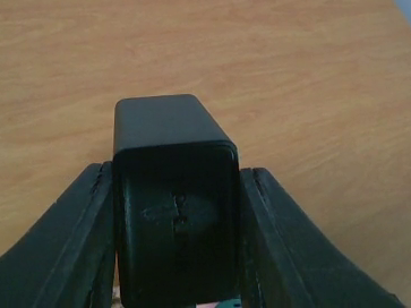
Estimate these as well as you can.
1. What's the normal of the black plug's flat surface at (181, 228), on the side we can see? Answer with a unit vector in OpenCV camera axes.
[0.21, 0.20, -0.96]
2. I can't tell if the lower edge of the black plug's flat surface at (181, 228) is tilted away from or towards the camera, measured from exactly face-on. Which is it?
Away
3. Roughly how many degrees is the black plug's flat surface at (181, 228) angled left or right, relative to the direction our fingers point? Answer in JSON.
{"direction": "right", "degrees": 11}
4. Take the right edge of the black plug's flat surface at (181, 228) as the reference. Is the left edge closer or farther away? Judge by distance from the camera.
Closer
